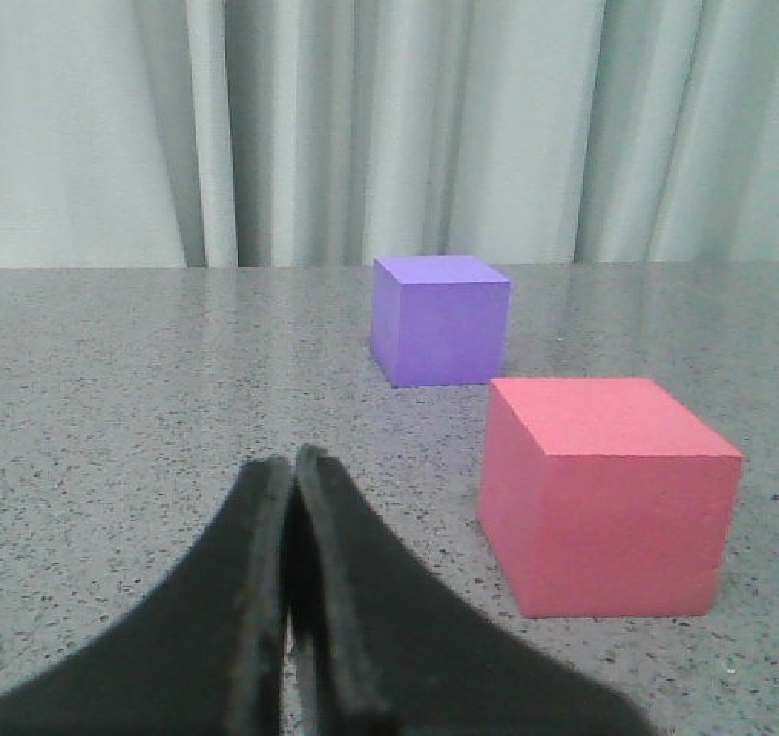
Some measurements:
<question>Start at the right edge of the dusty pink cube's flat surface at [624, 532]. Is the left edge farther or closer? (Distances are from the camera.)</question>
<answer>Closer.</answer>
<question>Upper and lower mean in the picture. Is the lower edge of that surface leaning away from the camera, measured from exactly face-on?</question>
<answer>Yes.</answer>
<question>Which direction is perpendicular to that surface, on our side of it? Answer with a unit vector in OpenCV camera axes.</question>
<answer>x=0.12, y=0.38, z=-0.92</answer>
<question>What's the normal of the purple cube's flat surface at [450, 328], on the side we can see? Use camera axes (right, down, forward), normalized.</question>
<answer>x=0.24, y=0.38, z=-0.89</answer>
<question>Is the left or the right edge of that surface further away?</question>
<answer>The right edge.</answer>
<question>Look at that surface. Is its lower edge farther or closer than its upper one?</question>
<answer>Farther.</answer>
